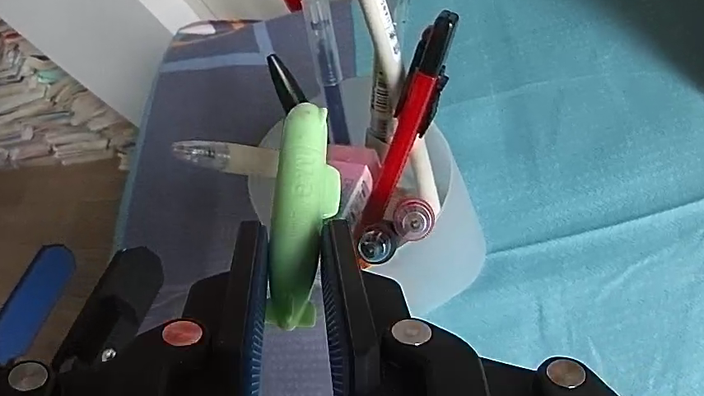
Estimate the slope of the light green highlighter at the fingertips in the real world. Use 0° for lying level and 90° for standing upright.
5°.
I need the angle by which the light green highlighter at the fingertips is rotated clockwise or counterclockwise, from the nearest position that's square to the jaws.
Clockwise by 9°.
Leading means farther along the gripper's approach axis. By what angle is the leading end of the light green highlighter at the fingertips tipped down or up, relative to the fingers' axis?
Up by 50°.
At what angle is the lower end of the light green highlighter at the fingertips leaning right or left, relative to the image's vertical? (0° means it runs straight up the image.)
Left by 7°.
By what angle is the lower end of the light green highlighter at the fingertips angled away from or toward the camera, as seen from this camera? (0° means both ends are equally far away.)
Toward by 14°.
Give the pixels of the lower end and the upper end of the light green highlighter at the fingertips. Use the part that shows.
column 284, row 328 and column 311, row 103
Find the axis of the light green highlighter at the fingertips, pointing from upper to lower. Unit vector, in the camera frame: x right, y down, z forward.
[-0.08, 0.96, -0.27]
